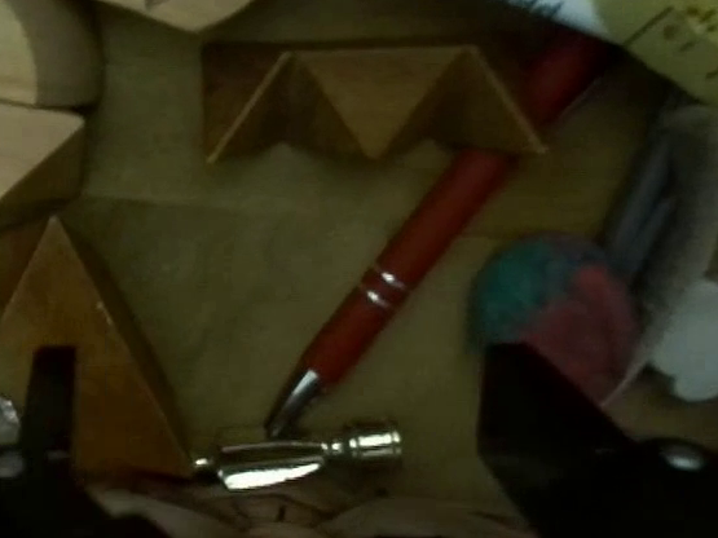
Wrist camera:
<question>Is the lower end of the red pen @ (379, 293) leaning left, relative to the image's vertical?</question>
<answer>yes</answer>
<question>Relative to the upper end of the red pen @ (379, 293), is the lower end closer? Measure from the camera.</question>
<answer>no</answer>
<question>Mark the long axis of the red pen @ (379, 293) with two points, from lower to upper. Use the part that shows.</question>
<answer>(267, 435) and (498, 144)</answer>
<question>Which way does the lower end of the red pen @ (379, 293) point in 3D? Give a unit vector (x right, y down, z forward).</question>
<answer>[-0.58, 0.78, 0.23]</answer>
